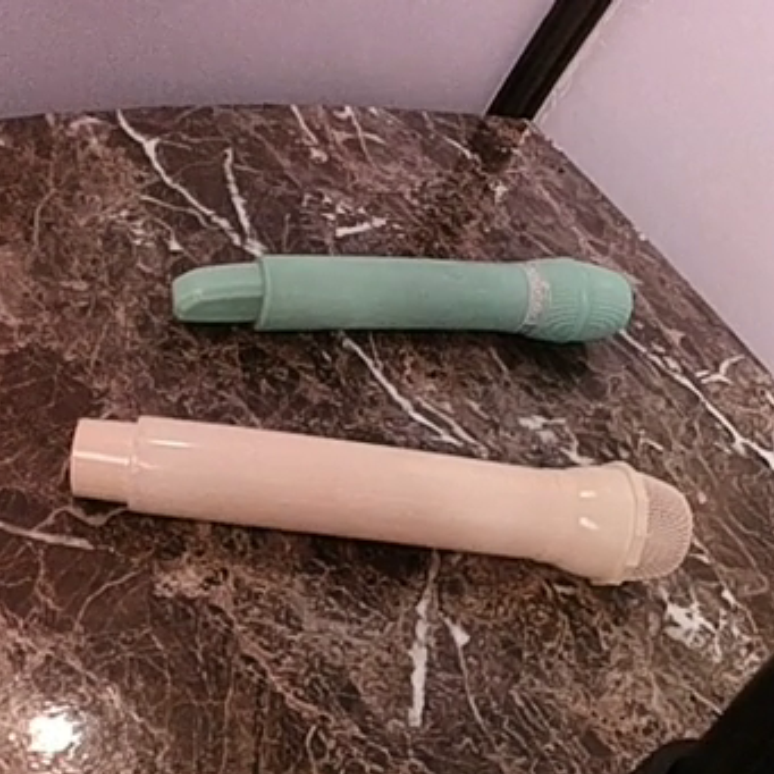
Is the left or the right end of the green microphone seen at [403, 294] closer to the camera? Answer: The left end
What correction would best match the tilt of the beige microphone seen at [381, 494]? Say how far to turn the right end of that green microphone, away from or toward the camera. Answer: Turn it toward the camera by 13 deg
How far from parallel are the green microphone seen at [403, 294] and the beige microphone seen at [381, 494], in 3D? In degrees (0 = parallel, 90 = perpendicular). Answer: 16 deg
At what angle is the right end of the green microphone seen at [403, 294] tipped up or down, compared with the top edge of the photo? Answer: Down by 3 deg
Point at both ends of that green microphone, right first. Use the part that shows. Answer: [631, 311] and [173, 290]
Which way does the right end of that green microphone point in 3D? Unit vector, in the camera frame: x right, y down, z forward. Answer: [0.92, -0.01, 0.40]
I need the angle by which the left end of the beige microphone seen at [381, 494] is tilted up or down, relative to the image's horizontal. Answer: Up by 8 deg
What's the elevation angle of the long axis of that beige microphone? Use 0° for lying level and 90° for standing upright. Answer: 4 deg
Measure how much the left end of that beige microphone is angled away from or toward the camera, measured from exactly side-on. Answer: Toward the camera by 14 deg
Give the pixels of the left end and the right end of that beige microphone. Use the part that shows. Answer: [71, 453] and [691, 537]
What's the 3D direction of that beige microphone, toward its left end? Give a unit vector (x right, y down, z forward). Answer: [-0.96, -0.19, -0.20]
